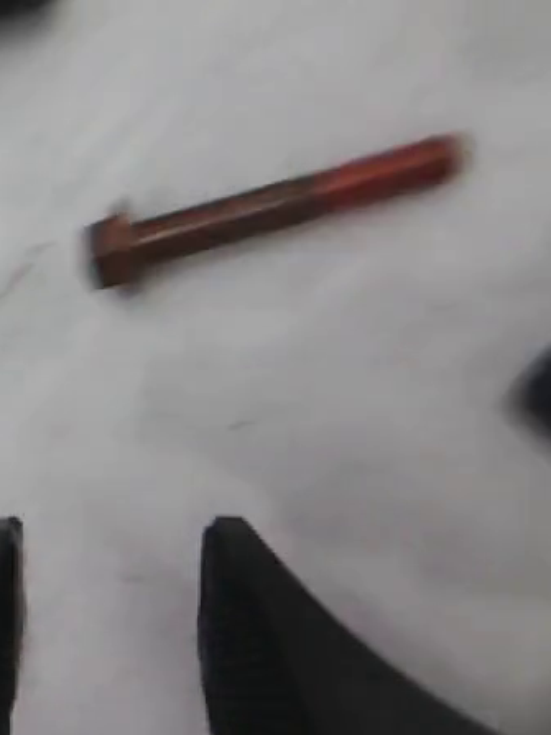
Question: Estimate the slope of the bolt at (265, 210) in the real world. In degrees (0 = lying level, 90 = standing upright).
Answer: 0°

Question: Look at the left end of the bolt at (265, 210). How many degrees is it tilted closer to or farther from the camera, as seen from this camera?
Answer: Closer to the camera by 3°

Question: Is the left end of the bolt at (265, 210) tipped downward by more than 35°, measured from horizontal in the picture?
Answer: No

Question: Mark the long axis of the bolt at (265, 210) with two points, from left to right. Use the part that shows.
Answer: (89, 261) and (464, 152)

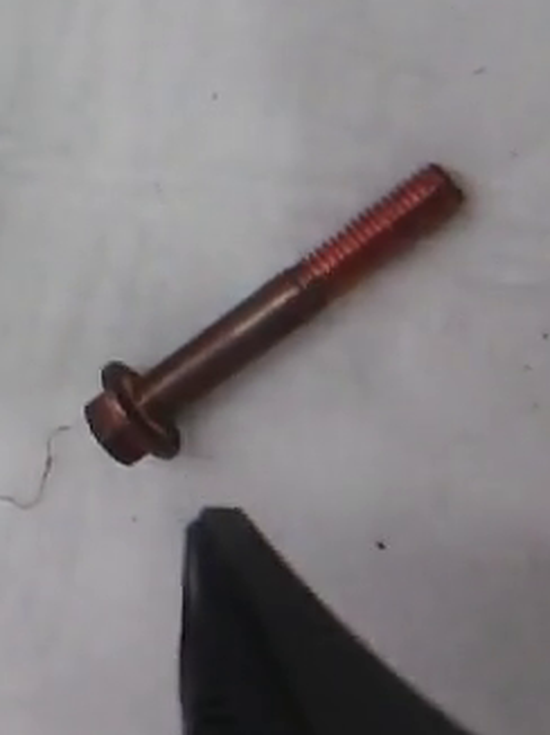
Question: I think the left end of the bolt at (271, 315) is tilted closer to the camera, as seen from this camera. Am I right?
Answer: No

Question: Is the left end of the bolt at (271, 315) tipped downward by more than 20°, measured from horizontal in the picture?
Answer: Yes

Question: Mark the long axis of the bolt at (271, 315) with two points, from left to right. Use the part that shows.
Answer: (101, 445) and (452, 178)

